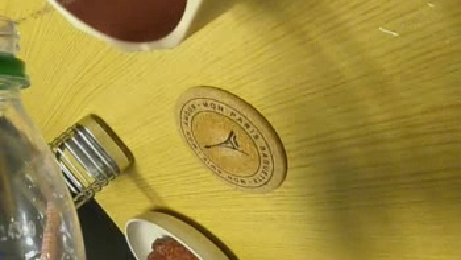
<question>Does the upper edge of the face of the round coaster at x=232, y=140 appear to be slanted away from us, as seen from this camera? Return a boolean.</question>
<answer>false</answer>
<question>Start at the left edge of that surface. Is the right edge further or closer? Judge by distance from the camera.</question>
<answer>closer</answer>
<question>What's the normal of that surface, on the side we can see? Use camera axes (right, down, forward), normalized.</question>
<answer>x=-0.57, y=0.53, z=-0.63</answer>
